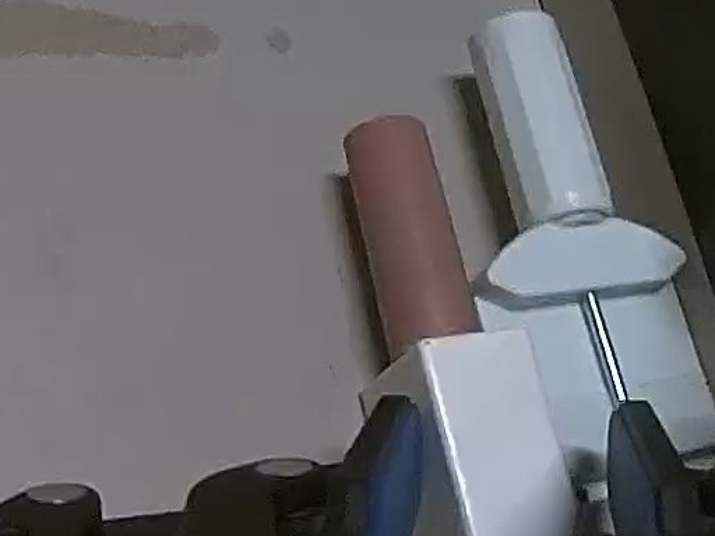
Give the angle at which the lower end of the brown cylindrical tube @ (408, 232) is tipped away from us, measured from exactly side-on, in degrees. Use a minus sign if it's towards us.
-19
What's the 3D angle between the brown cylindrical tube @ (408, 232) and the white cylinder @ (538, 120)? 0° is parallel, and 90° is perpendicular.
2 degrees
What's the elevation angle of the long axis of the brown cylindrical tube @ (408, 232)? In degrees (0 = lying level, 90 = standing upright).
1 degree
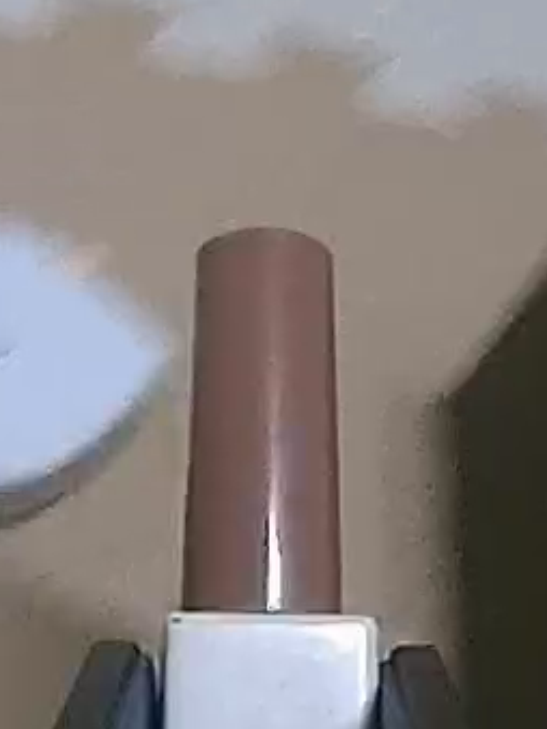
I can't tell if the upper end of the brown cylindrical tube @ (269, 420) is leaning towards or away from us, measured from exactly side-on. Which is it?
away
